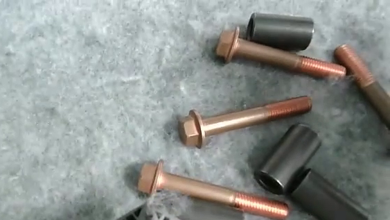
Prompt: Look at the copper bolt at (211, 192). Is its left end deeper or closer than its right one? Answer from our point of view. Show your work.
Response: Ends: left (140, 173); right (288, 213)
Axis, right to left (right, down, forward): x=-0.96, y=-0.27, z=-0.08
Result: closer

